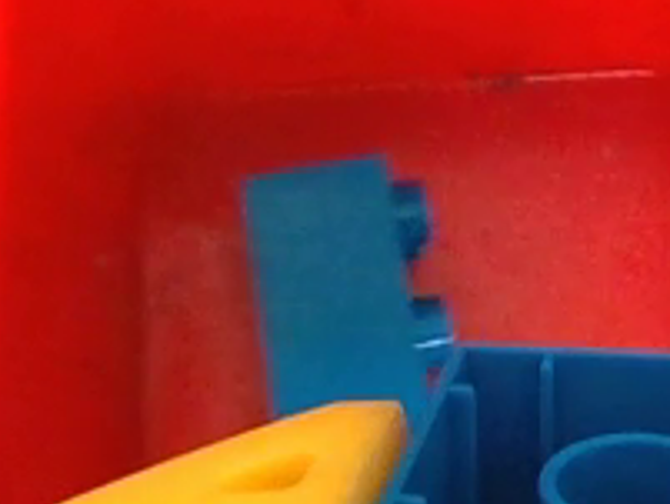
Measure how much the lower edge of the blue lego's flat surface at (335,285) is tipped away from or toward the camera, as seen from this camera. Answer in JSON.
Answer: {"direction": "toward", "degrees": 4}
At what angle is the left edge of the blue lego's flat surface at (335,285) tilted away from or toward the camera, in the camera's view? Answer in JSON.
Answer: {"direction": "away", "degrees": 2}
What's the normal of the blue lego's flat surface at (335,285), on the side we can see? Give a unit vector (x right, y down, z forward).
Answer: x=-0.03, y=-0.09, z=-1.00
